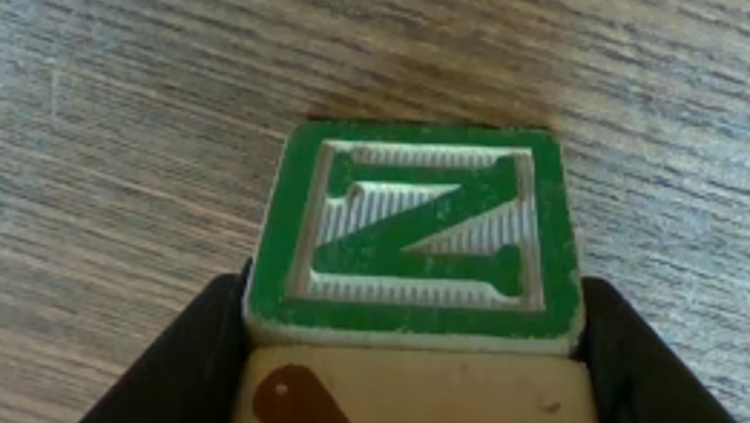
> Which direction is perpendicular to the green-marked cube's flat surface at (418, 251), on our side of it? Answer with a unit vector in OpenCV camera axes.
x=0.02, y=-0.76, z=-0.65
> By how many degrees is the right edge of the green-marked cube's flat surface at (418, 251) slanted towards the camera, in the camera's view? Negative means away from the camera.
-4
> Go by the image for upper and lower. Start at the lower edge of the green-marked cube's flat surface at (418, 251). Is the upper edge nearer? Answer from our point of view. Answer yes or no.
No.
